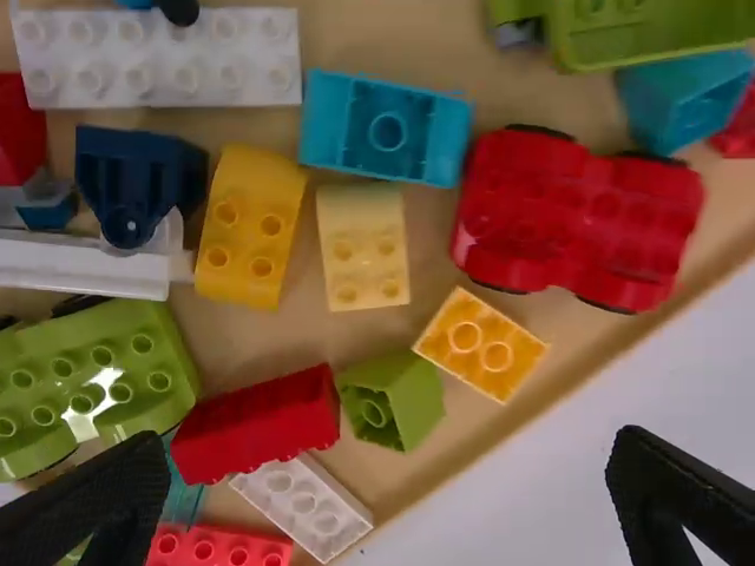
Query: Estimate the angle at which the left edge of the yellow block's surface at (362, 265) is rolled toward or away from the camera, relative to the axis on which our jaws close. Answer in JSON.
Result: {"direction": "toward", "degrees": 5}
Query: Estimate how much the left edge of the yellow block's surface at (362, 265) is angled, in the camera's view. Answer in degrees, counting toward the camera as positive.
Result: 2
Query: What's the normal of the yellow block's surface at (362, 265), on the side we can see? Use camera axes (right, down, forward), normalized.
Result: x=0.06, y=0.17, z=-0.98
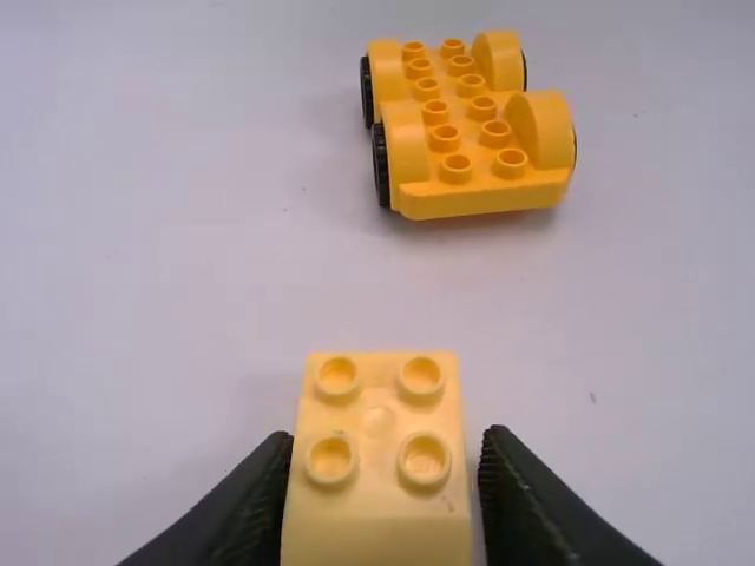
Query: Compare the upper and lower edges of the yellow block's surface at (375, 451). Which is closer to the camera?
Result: The lower edge
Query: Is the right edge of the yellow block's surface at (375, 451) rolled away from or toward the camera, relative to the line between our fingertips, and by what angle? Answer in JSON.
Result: {"direction": "none", "degrees": 0}
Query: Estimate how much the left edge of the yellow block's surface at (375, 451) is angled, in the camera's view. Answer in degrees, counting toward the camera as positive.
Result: -1
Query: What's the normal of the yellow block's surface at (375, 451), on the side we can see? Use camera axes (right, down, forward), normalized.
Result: x=-0.02, y=-0.59, z=-0.81
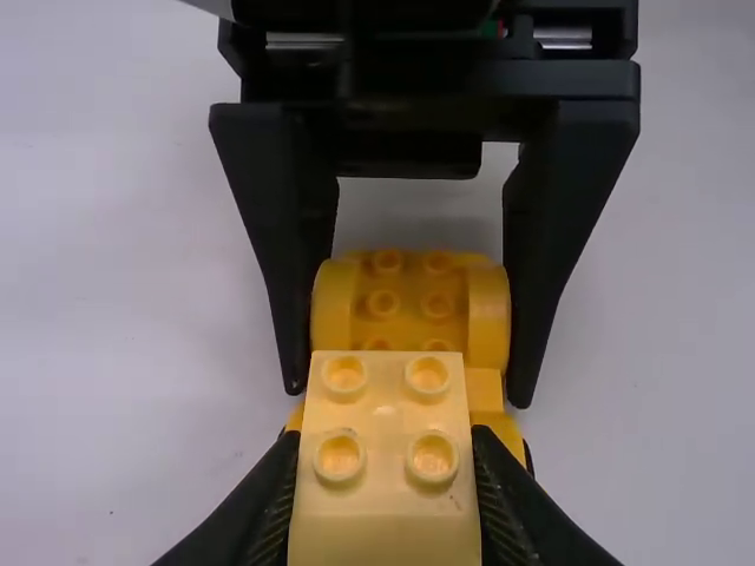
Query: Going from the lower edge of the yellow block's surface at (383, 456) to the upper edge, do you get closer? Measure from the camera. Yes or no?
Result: No
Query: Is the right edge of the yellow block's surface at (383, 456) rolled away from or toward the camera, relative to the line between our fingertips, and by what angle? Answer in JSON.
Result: {"direction": "toward", "degrees": 1}
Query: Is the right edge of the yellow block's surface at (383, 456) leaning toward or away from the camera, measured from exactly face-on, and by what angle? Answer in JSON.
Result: {"direction": "toward", "degrees": 2}
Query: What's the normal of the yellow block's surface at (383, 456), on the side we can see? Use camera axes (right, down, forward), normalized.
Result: x=-0.04, y=-0.67, z=-0.74
